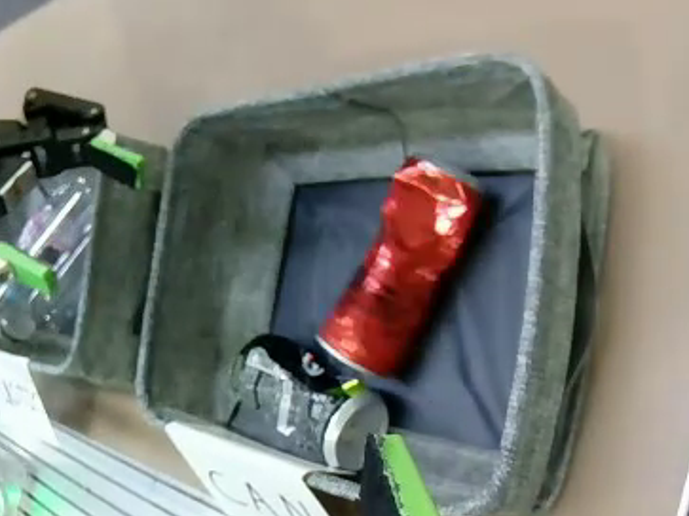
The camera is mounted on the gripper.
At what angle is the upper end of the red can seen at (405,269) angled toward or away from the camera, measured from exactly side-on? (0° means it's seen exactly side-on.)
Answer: toward by 6°
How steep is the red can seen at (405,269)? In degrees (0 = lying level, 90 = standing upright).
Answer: 5°
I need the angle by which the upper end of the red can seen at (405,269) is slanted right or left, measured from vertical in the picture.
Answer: right by 25°
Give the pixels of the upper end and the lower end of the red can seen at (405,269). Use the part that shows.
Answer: (450,167) and (357,369)
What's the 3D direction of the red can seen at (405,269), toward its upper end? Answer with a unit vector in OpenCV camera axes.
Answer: [0.41, -0.90, -0.12]
